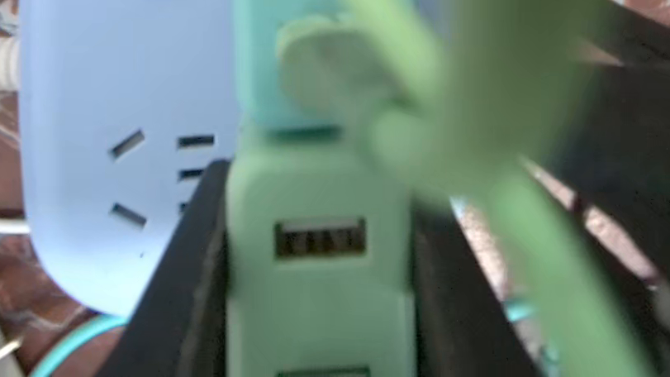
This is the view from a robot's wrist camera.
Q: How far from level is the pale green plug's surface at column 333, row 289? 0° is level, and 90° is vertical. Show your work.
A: Normal (right, down, forward): [0.04, 0.39, -0.92]
Up: [0.07, 0.42, -0.91]
Result: 3°
